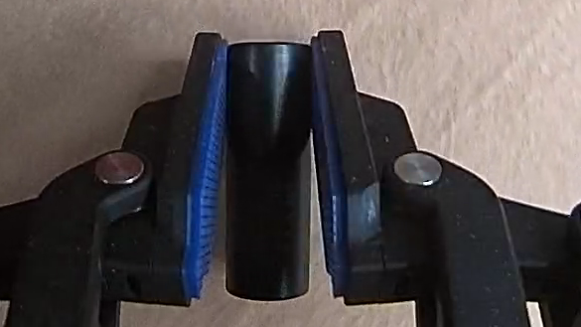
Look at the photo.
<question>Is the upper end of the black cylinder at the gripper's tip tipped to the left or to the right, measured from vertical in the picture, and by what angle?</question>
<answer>1° to the right.</answer>
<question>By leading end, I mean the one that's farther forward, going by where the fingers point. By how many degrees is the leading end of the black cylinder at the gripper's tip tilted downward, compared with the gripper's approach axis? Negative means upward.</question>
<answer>-59</answer>
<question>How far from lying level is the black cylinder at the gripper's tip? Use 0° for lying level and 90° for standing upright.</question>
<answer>7°.</answer>
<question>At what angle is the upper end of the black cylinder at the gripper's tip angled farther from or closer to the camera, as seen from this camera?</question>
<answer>10° closer to the camera.</answer>
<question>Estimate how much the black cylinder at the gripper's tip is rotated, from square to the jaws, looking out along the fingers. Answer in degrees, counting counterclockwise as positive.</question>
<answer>-1</answer>
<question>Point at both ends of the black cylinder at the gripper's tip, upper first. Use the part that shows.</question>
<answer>column 270, row 42 and column 265, row 300</answer>
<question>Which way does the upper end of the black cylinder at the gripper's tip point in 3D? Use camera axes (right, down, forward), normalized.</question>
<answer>[0.01, -0.99, -0.15]</answer>
